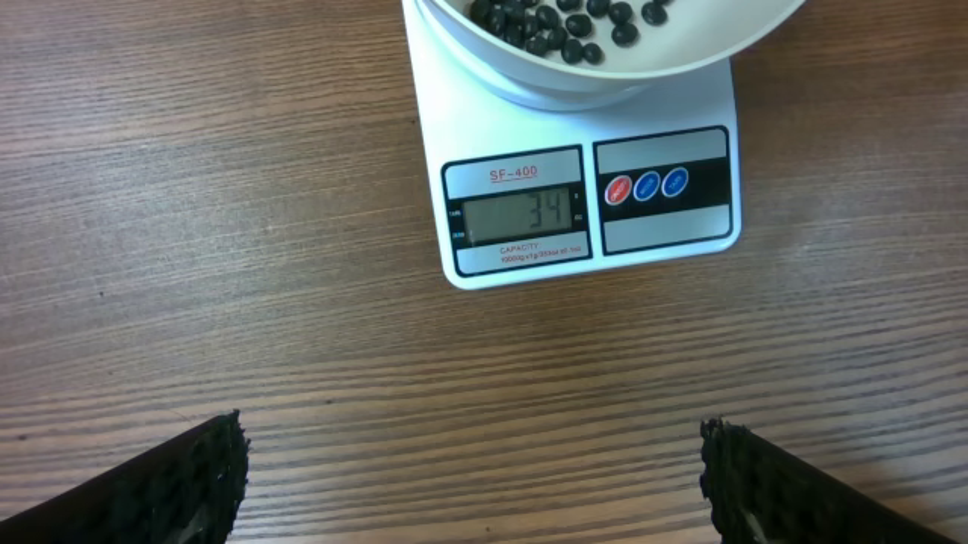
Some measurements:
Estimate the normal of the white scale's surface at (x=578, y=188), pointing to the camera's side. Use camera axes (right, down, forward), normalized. [0.07, 0.16, -0.99]
